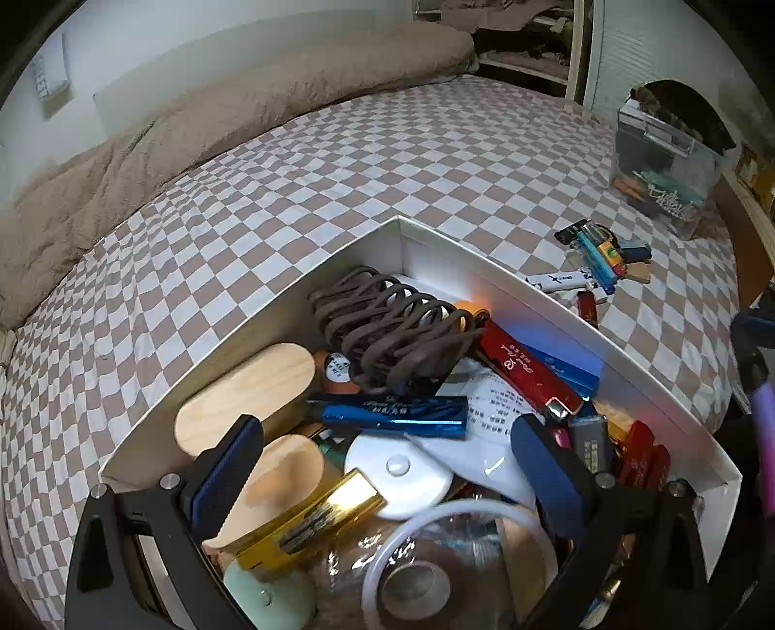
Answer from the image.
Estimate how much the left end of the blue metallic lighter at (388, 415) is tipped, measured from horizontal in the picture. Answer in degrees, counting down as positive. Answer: -4
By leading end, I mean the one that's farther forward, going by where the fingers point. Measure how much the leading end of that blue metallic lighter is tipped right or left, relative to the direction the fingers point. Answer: left by 68°
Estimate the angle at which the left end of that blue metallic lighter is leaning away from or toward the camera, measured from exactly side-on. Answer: away by 24°
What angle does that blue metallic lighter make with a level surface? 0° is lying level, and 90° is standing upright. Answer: 17°
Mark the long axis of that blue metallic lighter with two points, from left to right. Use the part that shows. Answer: (309, 408) and (468, 419)
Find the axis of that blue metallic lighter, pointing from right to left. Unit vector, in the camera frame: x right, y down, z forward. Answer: x=-0.92, y=0.07, z=0.38
